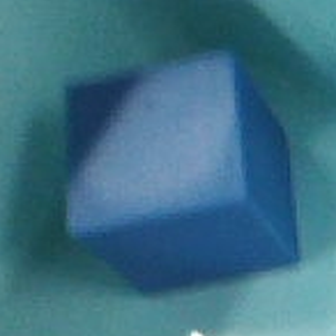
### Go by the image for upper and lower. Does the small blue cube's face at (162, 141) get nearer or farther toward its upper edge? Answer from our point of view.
Farther.

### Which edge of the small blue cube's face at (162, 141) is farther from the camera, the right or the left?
The left edge.

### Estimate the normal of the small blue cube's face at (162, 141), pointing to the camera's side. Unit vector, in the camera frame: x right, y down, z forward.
(-0.35, -0.49, -0.80)

